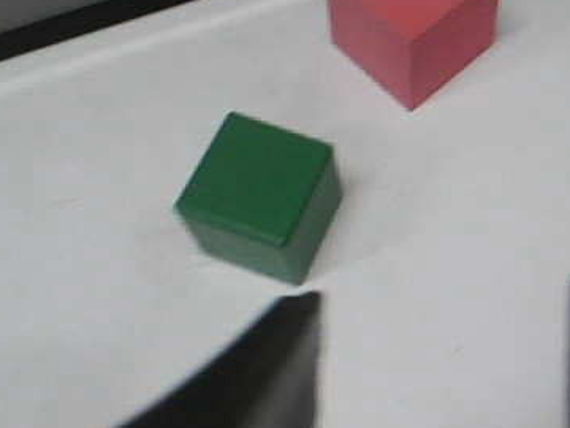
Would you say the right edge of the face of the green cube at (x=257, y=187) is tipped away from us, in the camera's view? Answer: No.
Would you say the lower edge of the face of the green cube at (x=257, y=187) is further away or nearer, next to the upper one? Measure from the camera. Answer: Nearer.
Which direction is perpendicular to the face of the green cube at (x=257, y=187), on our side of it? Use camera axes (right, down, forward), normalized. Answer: x=-0.16, y=-0.38, z=-0.91
